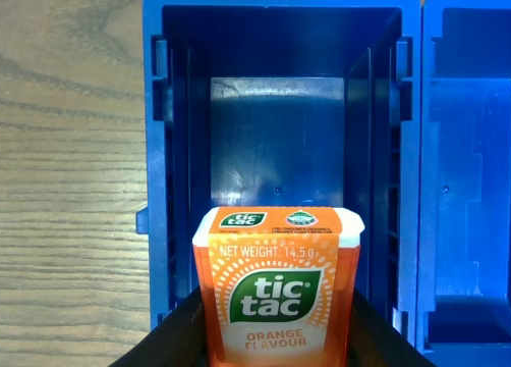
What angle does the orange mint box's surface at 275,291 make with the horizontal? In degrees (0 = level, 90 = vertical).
14 degrees

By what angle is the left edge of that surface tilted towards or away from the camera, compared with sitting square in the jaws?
towards the camera by 2 degrees

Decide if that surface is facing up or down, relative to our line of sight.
down

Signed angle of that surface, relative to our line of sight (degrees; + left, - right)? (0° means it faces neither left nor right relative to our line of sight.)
2

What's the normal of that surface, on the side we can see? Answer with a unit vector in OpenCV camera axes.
(-0.08, 0.28, -0.96)

